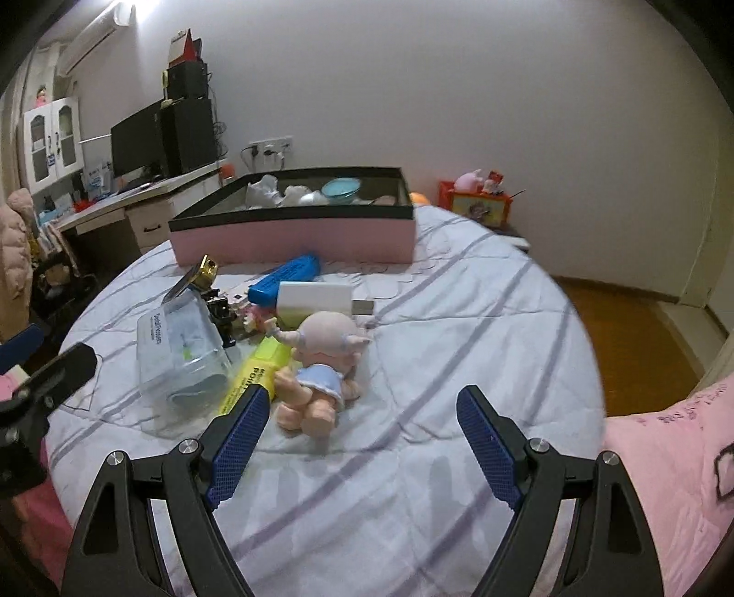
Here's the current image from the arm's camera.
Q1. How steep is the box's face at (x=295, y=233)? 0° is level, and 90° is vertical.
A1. 88 deg

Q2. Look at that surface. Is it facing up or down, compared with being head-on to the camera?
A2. down

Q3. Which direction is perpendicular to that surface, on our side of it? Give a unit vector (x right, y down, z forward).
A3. x=-0.06, y=0.54, z=-0.84

